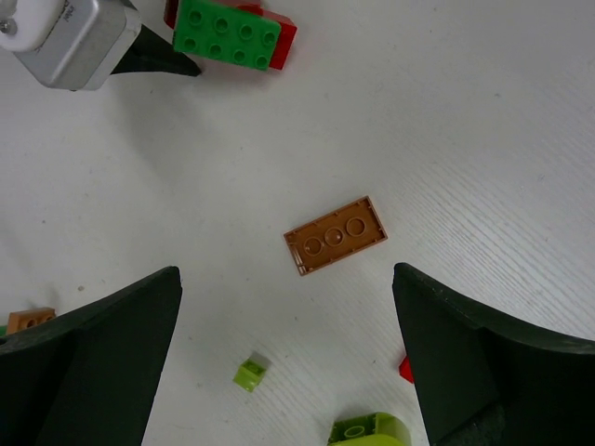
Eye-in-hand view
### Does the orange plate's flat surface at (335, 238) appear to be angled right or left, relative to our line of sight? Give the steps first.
Normal (right, down, forward): (-0.28, -0.12, -0.95)
Result: left

